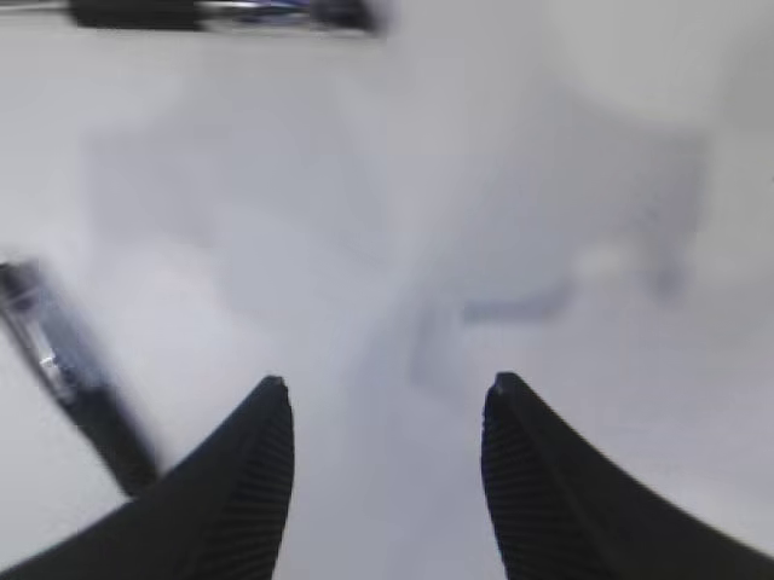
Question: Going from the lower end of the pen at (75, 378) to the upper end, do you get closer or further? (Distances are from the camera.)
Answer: closer

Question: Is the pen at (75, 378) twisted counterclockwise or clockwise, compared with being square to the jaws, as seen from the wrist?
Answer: counterclockwise

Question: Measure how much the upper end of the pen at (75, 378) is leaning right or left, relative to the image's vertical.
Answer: 31 deg left

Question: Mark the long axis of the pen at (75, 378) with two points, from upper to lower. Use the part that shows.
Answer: (4, 262) and (143, 490)

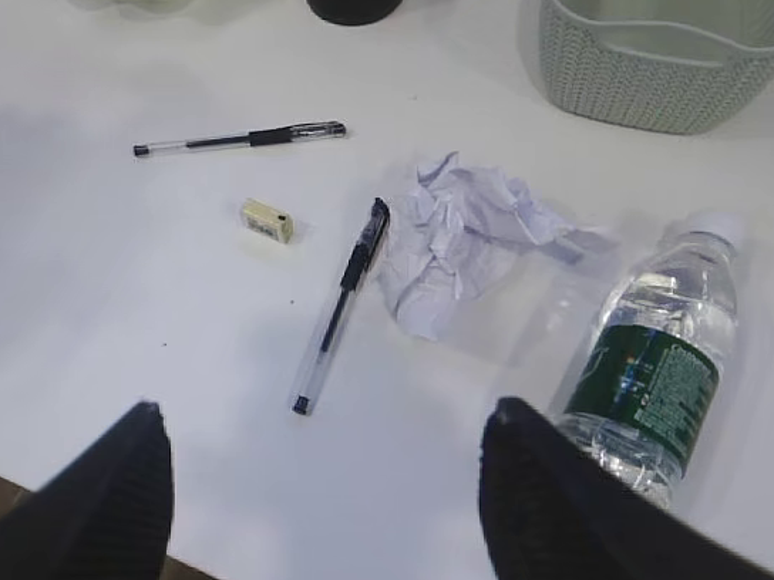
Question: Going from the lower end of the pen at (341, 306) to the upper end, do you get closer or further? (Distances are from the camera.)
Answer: further

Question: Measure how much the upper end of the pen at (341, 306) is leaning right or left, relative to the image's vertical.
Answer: 22 deg right

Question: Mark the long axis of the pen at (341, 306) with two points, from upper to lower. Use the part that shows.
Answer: (384, 201) and (299, 413)

